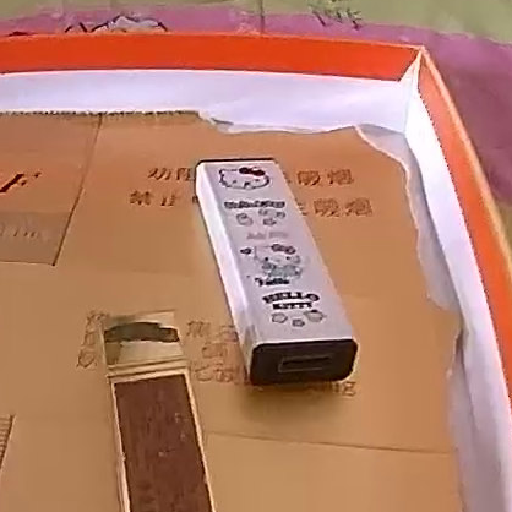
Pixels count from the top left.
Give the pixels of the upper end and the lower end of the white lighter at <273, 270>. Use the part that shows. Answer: <228, 151> and <313, 391>
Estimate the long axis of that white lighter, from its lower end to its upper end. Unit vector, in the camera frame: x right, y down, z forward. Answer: x=-0.22, y=-0.63, z=0.75
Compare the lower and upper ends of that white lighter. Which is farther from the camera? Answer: Upper
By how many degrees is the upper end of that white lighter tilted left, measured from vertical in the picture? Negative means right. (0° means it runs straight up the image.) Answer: 20
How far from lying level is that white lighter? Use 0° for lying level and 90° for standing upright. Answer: 1 degree
